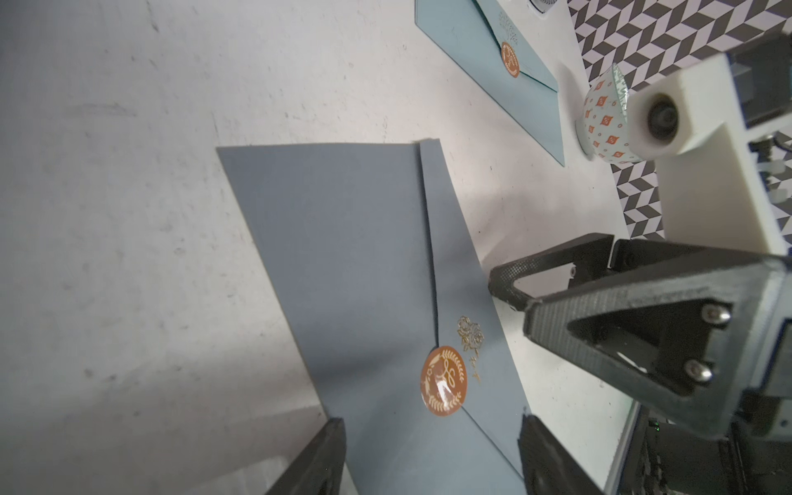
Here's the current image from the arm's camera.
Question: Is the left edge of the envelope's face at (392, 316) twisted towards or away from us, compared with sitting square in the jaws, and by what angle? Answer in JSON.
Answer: {"direction": "towards", "degrees": 41}

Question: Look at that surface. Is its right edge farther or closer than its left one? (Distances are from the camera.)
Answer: Farther.

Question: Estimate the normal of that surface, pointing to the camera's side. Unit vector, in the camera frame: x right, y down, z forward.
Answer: (0.59, -0.23, -0.77)

